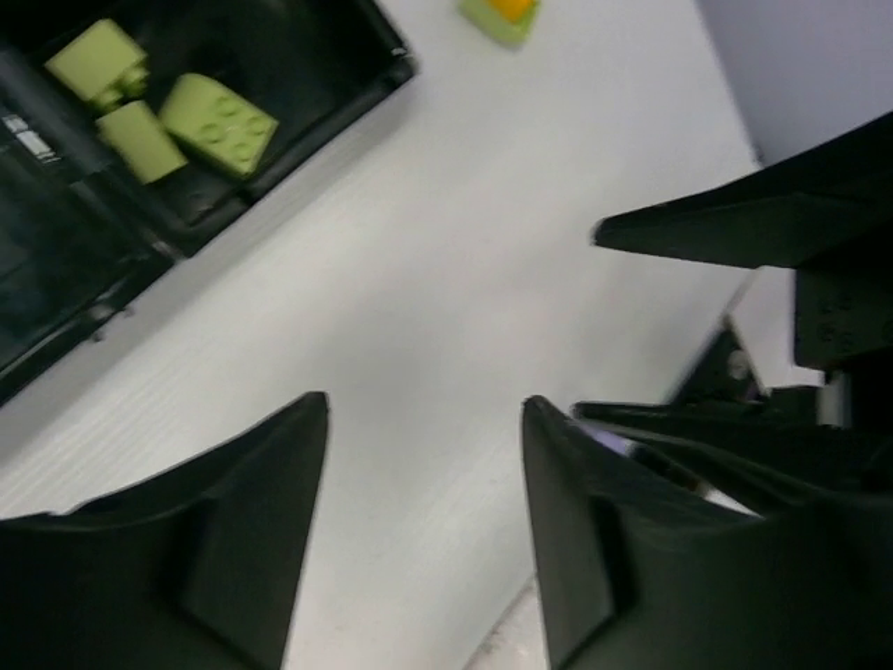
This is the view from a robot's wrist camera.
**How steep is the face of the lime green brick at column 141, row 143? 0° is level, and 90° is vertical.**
2°

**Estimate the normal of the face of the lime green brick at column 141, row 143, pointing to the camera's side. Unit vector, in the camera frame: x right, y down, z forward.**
(0.52, 0.03, -0.85)

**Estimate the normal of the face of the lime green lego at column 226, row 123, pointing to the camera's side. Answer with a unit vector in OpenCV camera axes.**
(0.48, 0.03, -0.88)

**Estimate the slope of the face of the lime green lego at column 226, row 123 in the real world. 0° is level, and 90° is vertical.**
4°

